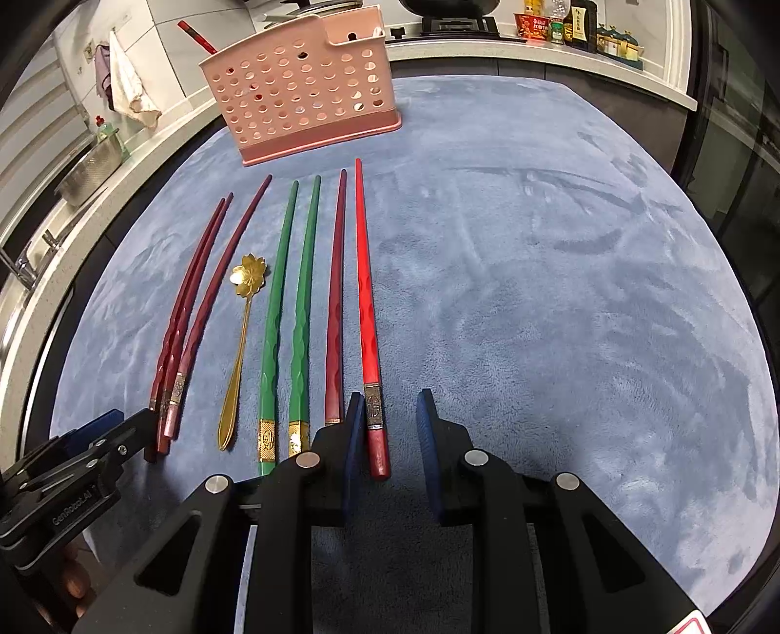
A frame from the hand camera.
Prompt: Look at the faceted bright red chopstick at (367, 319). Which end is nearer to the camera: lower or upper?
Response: the lower end

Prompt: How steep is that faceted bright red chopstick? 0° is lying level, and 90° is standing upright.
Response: 1°

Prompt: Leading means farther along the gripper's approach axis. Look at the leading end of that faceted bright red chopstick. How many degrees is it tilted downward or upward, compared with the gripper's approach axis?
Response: 43° upward

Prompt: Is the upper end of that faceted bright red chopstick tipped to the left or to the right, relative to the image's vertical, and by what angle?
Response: 4° to the left

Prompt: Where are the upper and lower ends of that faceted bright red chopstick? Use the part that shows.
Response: (358, 158) and (381, 480)

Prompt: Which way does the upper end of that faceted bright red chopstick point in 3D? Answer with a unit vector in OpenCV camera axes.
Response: [-0.10, -0.82, 0.56]

